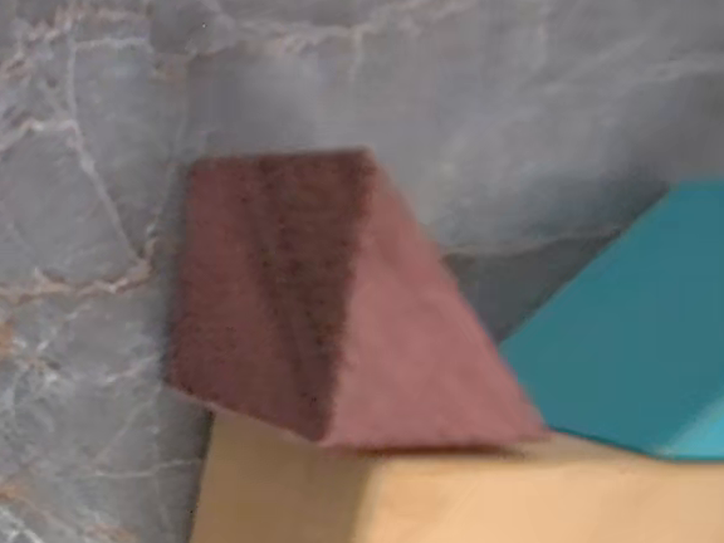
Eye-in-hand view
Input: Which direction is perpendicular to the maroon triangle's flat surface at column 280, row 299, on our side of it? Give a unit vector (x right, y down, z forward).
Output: [-0.71, -0.01, -0.71]
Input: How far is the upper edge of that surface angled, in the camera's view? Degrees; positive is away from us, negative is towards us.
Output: -1
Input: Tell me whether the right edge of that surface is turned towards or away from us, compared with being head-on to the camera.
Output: towards us
